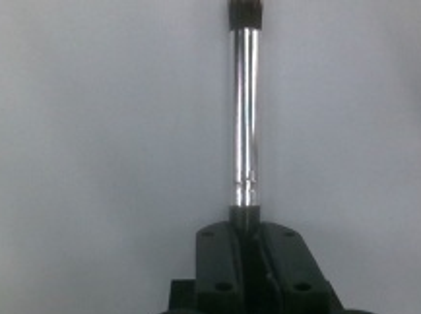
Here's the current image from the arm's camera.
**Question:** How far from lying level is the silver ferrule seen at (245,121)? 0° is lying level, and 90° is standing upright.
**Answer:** 0°

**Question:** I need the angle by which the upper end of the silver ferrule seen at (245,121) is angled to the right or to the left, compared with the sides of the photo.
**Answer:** 0°

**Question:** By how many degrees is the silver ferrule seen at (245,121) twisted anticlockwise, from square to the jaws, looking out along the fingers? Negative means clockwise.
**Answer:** 2

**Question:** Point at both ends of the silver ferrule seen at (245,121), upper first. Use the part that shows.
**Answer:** (244,28) and (246,206)

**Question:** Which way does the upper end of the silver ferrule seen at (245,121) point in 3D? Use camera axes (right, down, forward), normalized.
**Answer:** [-0.02, -1.00, 0.02]

